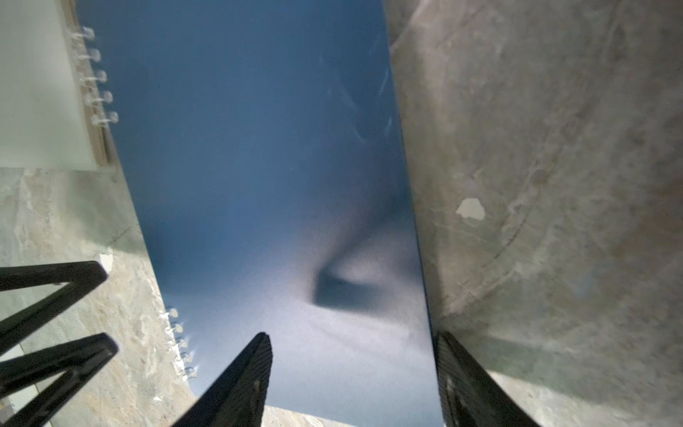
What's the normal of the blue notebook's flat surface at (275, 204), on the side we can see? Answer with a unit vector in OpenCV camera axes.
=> (-0.34, 0.28, -0.90)
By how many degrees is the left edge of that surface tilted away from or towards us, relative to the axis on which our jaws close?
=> 19° away from us
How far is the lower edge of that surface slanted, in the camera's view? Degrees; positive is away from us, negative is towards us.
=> 18
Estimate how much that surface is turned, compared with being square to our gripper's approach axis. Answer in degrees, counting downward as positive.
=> -9
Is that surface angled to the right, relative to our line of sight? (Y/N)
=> N
